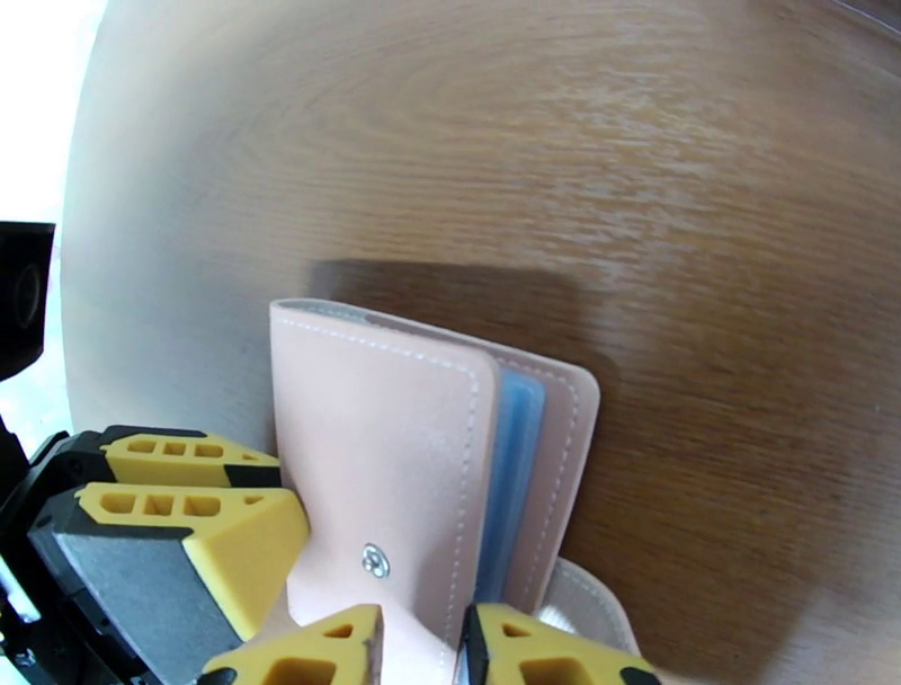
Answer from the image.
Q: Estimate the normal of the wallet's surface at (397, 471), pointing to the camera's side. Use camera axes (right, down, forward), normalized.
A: x=-0.58, y=0.12, z=-0.80
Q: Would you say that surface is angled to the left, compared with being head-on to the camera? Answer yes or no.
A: yes
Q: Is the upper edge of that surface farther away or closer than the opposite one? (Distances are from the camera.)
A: closer
